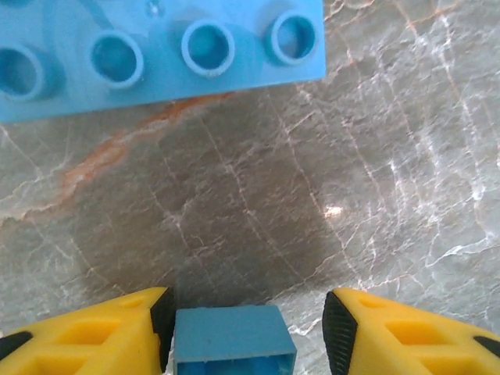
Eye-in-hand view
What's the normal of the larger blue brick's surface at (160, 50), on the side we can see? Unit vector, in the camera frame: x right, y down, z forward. [0.19, 0.31, -0.93]
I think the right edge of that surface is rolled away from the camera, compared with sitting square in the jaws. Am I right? Yes.
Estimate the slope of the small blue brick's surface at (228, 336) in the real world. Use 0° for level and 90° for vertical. 87 degrees.
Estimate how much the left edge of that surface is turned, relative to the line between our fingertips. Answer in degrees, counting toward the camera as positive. 7
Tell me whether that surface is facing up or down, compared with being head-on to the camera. Up.
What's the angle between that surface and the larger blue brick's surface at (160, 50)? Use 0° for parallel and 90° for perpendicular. 87 degrees.
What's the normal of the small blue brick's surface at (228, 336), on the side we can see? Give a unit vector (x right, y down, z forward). [0.11, -0.96, -0.24]
